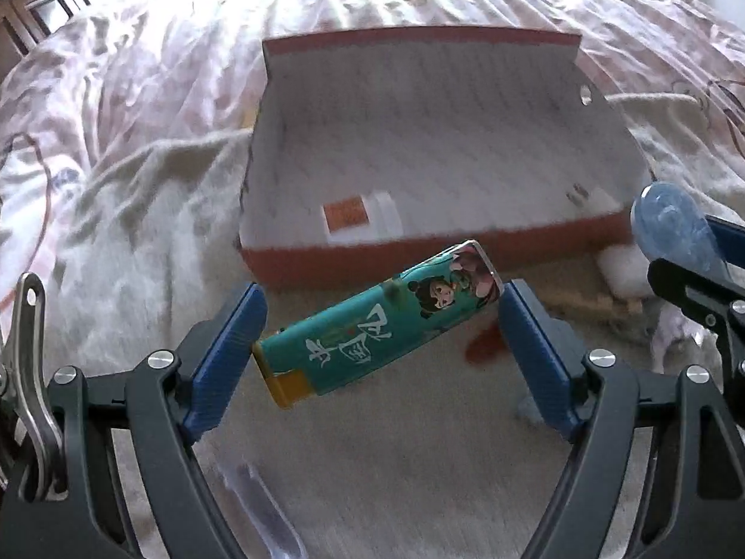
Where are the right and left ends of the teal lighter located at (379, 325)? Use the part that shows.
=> (490, 262) and (263, 379)
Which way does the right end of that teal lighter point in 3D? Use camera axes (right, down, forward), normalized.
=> x=0.88, y=-0.45, z=0.13
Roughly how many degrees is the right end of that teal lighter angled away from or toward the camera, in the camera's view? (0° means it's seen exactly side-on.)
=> Away by 6°.
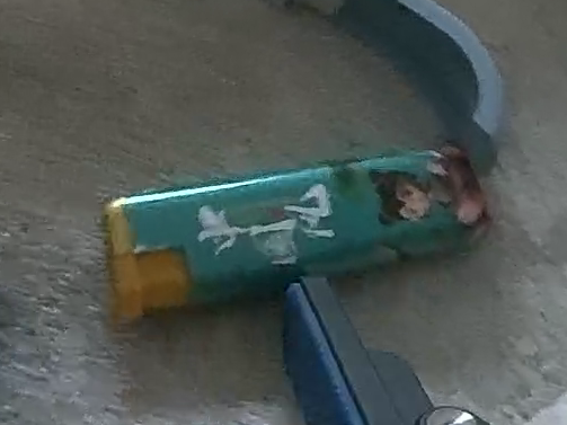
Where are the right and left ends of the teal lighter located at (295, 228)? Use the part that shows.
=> (482, 184) and (105, 265)
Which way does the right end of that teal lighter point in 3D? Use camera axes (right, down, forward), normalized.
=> x=0.91, y=-0.18, z=0.37
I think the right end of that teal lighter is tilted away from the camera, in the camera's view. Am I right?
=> Yes.
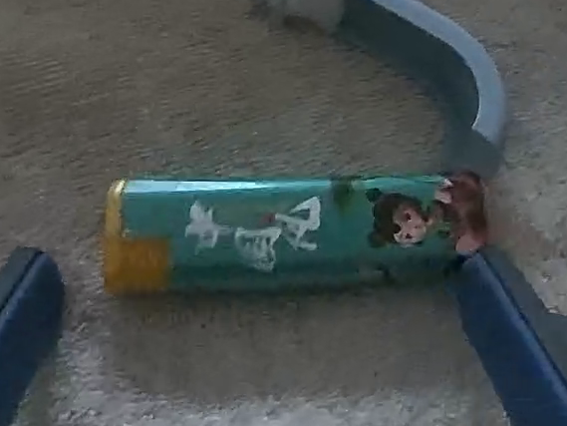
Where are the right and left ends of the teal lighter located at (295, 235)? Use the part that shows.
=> (486, 225) and (102, 236)
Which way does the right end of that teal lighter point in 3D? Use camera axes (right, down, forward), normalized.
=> x=0.99, y=-0.02, z=0.16
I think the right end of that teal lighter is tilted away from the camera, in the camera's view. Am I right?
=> Yes.
